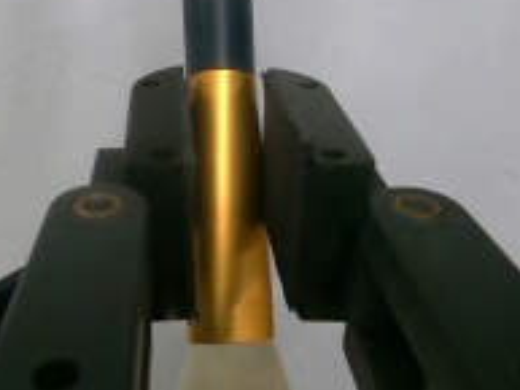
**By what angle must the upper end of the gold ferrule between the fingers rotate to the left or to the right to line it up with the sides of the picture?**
turn it right by 3°

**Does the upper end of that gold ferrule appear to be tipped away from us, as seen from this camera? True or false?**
true

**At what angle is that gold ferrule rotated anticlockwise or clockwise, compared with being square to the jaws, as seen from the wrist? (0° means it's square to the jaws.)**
anticlockwise by 3°

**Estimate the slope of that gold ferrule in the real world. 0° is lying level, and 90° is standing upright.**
10°

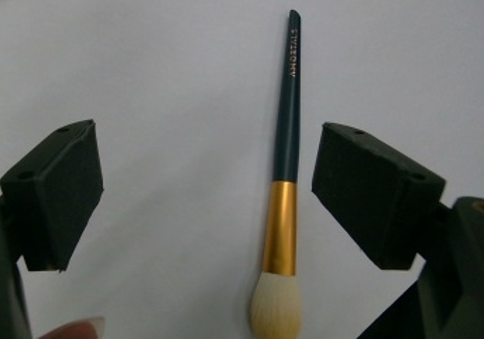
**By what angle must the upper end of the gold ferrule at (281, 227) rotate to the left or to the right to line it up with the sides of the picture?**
turn it left by 3°

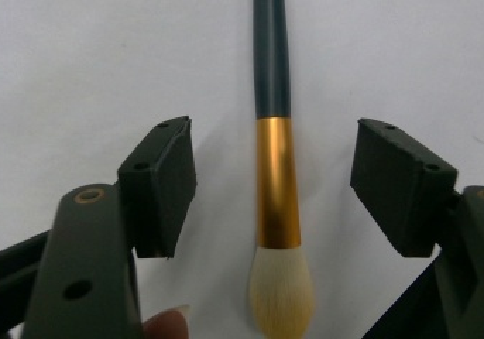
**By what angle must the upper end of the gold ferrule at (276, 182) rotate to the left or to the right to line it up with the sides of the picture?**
turn it right by 3°

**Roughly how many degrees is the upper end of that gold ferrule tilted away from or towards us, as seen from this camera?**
towards by 3°

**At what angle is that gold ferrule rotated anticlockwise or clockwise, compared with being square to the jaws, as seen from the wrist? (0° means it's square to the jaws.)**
anticlockwise by 3°

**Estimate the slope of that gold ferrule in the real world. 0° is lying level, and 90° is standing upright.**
1°

